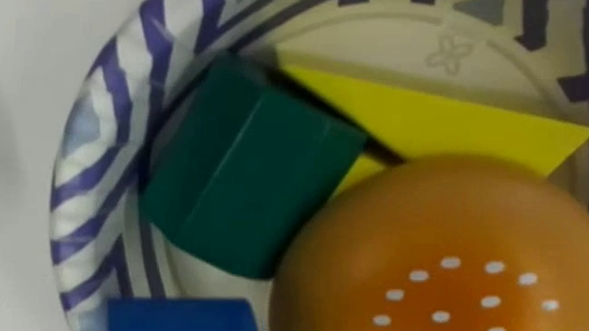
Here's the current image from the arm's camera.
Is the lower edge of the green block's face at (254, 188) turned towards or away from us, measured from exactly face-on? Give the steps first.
Normal (right, down, forward): x=0.17, y=0.25, z=-0.95
Result: Away
